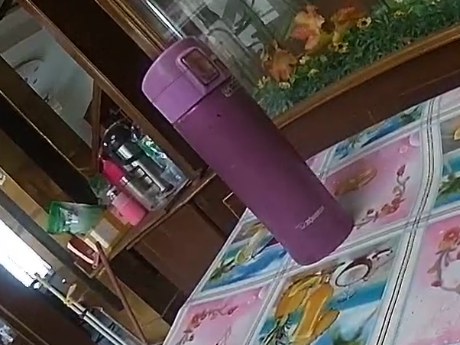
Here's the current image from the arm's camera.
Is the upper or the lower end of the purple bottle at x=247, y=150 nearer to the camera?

the upper end

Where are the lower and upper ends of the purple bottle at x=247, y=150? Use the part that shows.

x=334, y=250 and x=159, y=56

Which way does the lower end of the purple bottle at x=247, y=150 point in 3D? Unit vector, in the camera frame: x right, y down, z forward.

[0.66, 0.73, 0.18]

